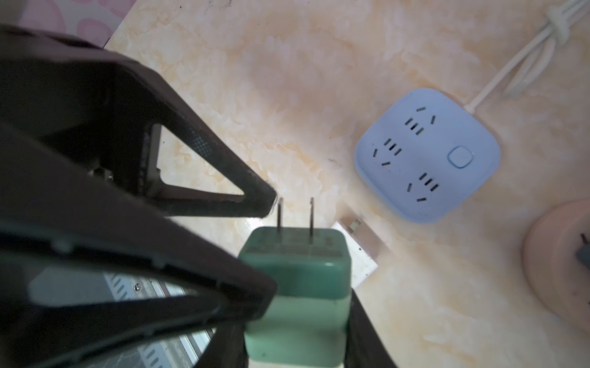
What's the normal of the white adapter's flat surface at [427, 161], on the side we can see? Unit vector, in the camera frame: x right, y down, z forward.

[-0.28, -0.10, -0.96]

